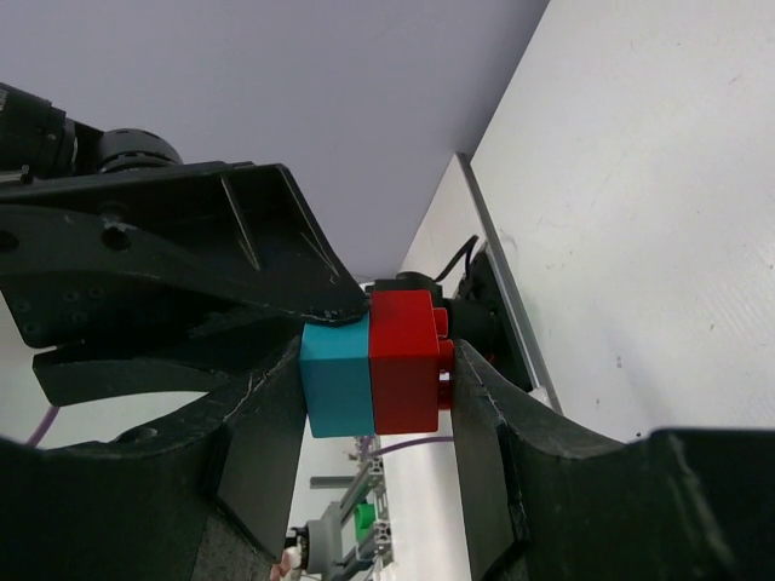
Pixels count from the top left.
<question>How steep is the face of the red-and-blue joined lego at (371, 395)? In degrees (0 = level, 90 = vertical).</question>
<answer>78°</answer>
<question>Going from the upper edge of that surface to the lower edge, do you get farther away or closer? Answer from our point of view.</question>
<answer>farther away</answer>
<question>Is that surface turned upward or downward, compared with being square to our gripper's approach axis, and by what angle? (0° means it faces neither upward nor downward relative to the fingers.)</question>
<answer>upward by 20°</answer>
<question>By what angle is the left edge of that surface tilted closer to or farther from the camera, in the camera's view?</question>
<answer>farther from the camera by 3°</answer>
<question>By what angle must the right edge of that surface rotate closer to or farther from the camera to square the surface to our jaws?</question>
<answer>turn it closer to the camera by 1°</answer>
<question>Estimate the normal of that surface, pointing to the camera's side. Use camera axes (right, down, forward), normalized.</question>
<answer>[-0.01, 0.50, -0.86]</answer>
